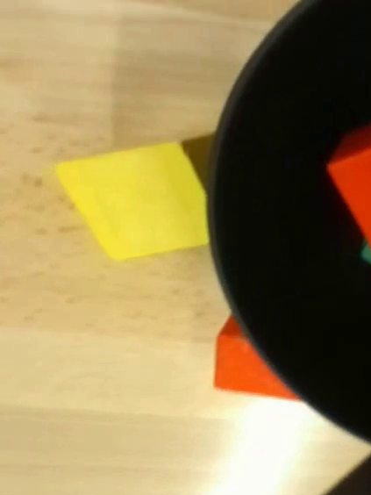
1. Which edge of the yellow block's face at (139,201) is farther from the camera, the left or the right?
the left edge
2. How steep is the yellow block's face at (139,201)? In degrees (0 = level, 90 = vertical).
0 degrees
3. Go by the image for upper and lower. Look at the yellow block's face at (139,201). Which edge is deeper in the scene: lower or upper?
the lower edge
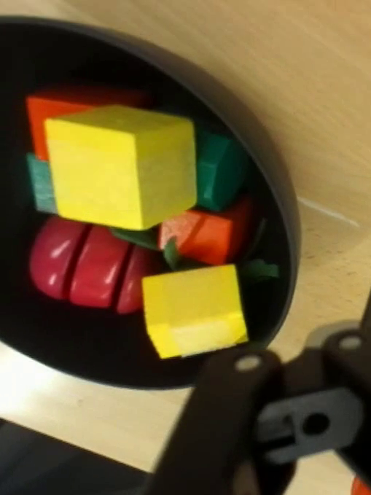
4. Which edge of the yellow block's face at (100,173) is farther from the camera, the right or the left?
the left edge
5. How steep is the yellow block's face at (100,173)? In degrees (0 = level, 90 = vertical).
3 degrees
